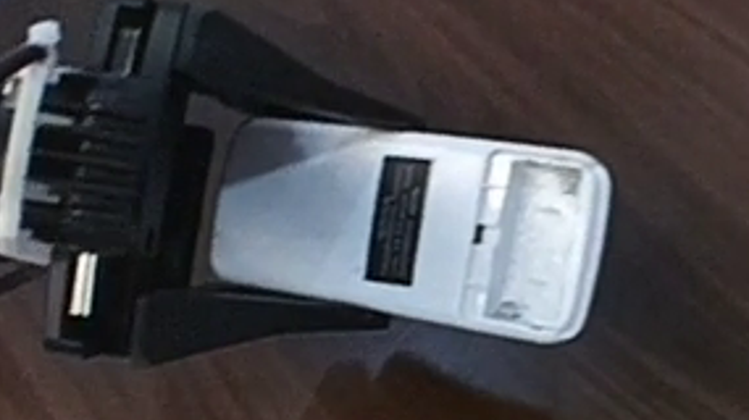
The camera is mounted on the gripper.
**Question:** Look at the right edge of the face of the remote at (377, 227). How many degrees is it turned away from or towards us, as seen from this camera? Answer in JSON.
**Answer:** {"direction": "towards", "degrees": 27}

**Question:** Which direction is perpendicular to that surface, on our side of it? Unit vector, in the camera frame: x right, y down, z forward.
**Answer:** (-0.45, -0.11, -0.88)

